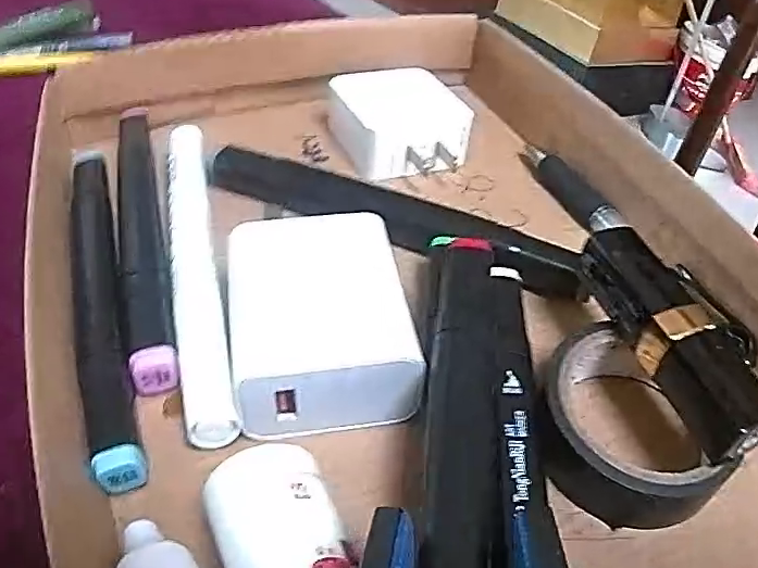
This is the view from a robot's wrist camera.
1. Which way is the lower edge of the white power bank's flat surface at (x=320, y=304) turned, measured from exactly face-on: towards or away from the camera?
Towards
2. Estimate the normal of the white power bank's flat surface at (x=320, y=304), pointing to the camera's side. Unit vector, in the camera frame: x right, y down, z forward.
(0.05, -0.70, -0.71)
